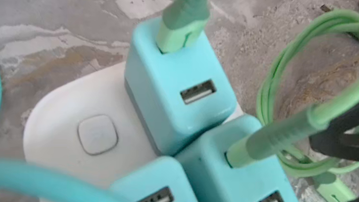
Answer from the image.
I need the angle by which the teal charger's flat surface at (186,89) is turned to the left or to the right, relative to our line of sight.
right by 14 deg
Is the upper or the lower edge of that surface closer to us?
lower
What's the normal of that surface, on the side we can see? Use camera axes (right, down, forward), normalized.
x=0.20, y=-0.25, z=-0.95
